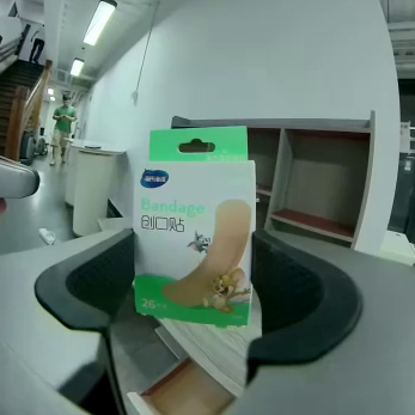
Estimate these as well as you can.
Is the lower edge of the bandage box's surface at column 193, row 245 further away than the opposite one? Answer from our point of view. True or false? True.
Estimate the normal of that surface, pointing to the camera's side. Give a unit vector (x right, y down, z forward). (-0.06, 0.22, -0.97)
